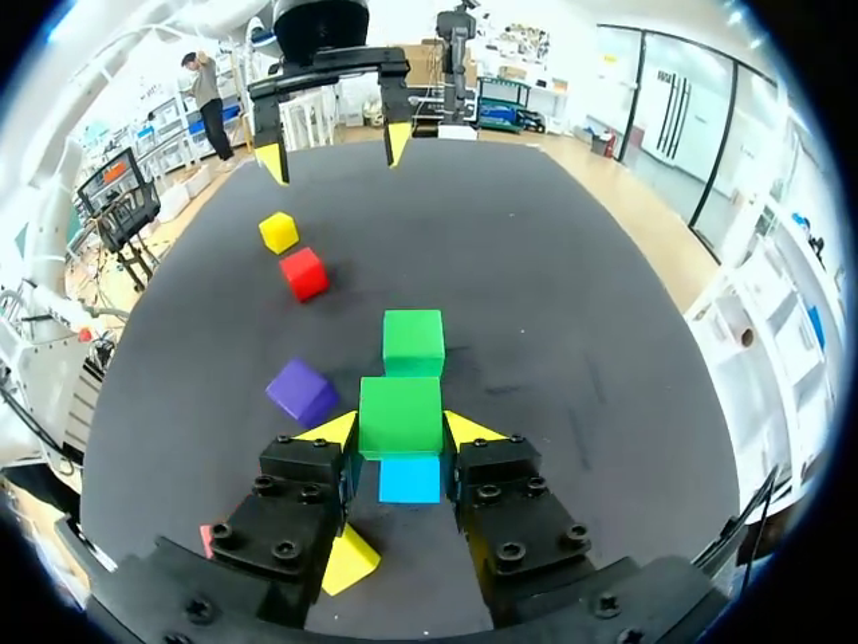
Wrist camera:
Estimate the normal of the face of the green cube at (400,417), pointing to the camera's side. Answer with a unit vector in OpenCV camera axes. [0.05, -0.54, -0.84]
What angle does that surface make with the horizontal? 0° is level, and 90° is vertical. 4 degrees
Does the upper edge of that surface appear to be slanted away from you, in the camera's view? yes
